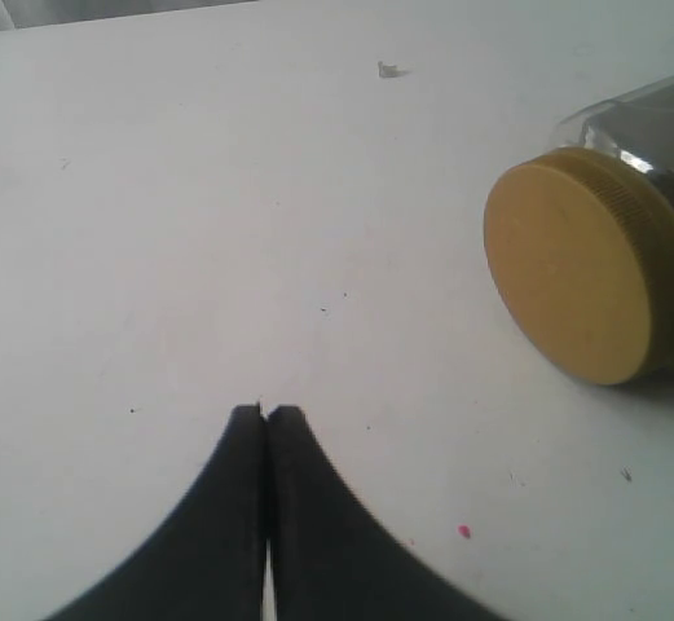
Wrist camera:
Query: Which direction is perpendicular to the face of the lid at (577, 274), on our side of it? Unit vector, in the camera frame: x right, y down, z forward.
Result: [-0.89, 0.31, -0.33]
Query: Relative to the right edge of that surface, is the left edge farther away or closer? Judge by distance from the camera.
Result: farther away
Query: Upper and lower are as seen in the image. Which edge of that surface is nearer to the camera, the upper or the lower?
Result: upper
